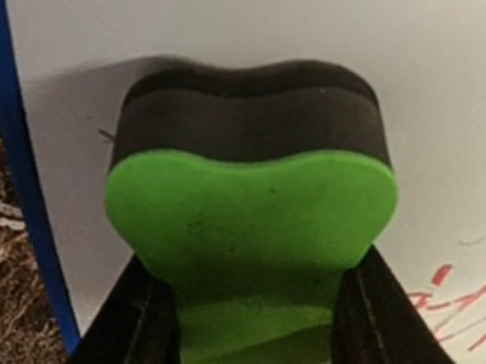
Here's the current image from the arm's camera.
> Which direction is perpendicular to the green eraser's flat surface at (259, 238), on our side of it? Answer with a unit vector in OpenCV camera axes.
(0.01, 0.64, -0.76)
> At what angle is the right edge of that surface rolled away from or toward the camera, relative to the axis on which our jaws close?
Away from the camera by 1 deg.
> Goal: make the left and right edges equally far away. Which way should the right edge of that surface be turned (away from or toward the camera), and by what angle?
Turn it toward the camera by 3 deg.
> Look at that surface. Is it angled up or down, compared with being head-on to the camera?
Down.
